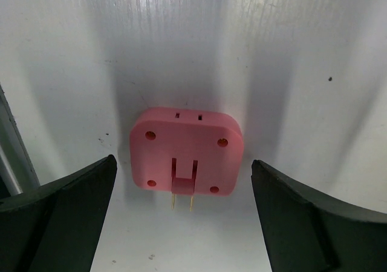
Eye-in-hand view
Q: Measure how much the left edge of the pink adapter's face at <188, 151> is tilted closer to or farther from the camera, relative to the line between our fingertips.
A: 2° farther.
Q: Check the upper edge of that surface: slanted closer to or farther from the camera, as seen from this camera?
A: Closer.
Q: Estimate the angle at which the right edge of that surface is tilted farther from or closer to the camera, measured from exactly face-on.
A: 4° closer.
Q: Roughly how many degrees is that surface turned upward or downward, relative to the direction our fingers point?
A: 18° up.
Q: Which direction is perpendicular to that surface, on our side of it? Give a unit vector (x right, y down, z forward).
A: x=-0.04, y=0.54, z=-0.84
